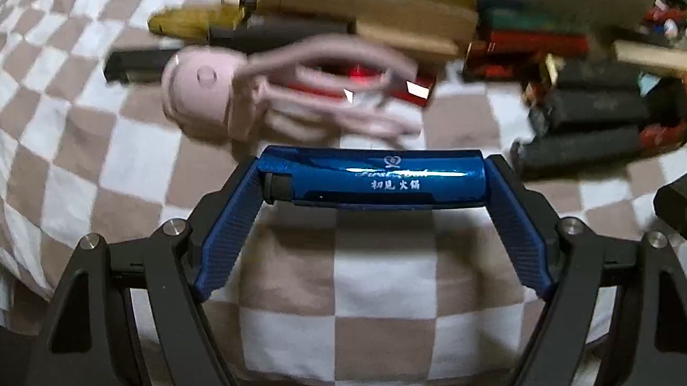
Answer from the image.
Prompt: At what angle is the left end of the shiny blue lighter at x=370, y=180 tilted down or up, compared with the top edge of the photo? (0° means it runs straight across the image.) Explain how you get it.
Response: Ends: left x=255, y=174; right x=486, y=177
Result: Up by 1°.

